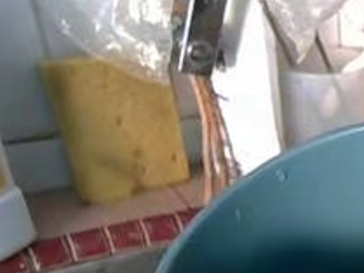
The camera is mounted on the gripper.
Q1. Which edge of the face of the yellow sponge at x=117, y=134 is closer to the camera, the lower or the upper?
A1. Upper

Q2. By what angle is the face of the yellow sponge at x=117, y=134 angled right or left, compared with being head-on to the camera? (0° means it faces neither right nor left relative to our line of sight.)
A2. 9° right

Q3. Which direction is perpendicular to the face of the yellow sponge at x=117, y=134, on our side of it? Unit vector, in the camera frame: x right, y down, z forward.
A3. (0.22, 0.29, -0.93)

